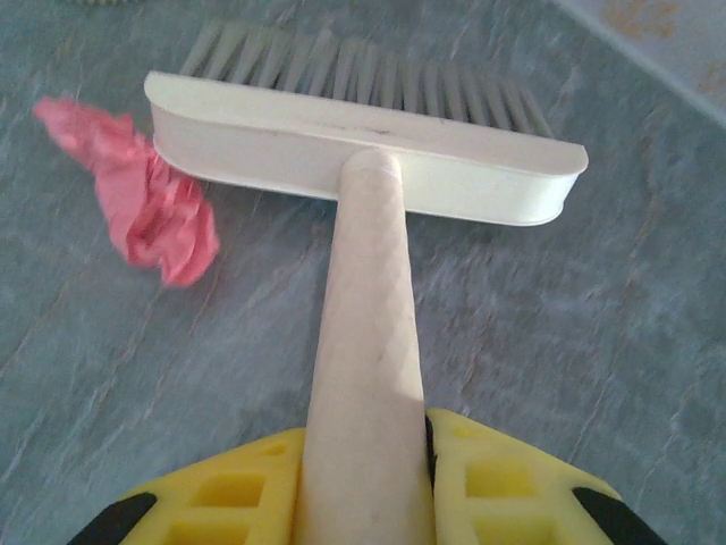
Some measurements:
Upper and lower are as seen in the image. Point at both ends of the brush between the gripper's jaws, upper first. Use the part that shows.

x=367, y=148 and x=370, y=544

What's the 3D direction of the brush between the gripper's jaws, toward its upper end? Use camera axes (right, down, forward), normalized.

[0.00, -0.69, 0.73]

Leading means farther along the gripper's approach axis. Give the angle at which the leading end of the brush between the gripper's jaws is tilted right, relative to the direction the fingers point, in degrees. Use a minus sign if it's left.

0

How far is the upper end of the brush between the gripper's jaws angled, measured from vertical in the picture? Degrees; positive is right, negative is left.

0

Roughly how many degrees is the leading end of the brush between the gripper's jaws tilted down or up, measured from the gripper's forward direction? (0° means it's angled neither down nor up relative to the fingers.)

18 degrees up

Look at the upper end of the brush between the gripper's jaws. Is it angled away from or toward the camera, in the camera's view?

away

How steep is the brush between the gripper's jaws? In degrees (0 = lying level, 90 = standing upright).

28 degrees

